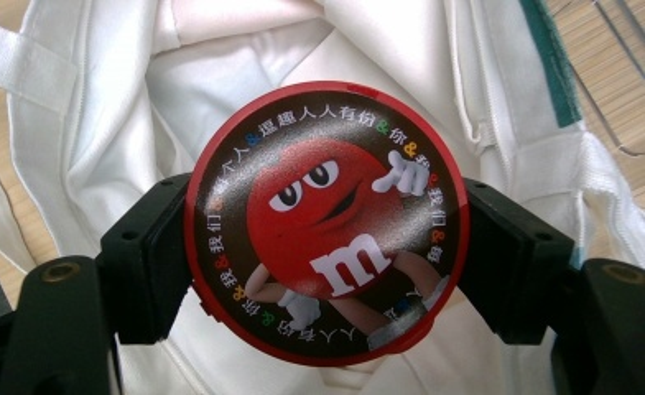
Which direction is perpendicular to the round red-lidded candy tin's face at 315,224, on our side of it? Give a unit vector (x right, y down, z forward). (0.07, 0.00, -1.00)
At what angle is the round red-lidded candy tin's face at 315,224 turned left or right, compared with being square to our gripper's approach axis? 0 degrees
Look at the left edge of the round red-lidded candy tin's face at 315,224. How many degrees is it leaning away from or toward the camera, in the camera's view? 3 degrees toward the camera
